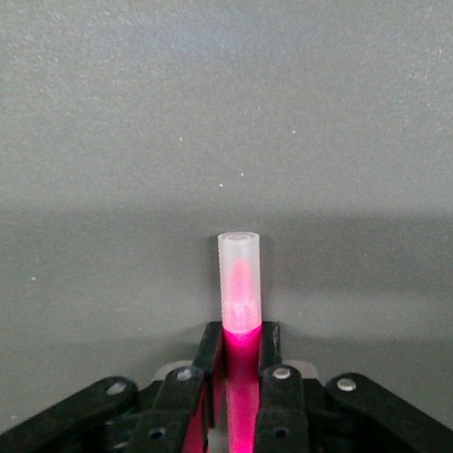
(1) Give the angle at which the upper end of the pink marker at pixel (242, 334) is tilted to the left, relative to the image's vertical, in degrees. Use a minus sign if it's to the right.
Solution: 0
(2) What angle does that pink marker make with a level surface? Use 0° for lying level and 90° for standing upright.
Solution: 3 degrees.
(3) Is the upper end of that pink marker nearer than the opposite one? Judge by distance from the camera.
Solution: Yes.
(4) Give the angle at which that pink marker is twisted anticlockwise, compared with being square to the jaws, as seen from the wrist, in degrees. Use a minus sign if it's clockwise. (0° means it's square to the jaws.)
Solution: -2
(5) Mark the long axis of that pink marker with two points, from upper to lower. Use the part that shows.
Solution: (242, 232) and (241, 452)
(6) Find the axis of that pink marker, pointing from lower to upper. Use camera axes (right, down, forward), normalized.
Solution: x=0.00, y=-0.99, z=-0.15
